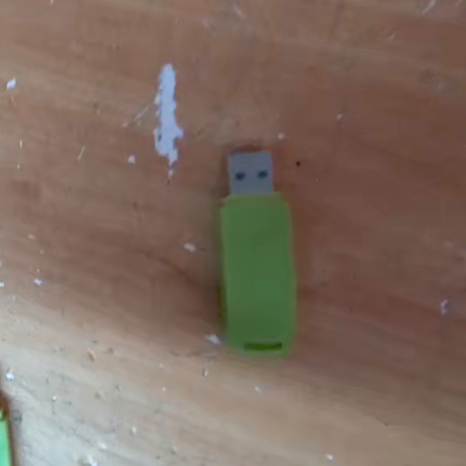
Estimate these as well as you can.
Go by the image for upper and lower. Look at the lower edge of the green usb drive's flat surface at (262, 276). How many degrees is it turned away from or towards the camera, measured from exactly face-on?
4 degrees away.
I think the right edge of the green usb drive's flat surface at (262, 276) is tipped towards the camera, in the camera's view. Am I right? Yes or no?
No.
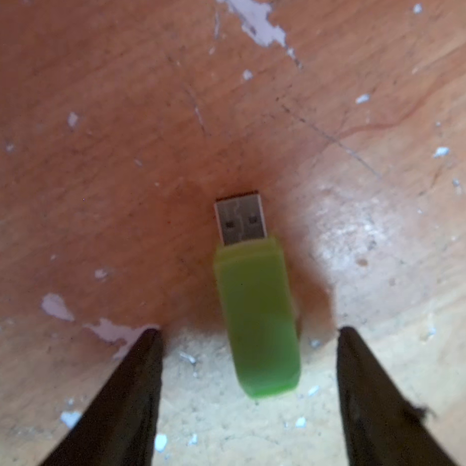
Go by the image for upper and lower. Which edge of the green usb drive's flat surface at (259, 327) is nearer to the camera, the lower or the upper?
Upper.
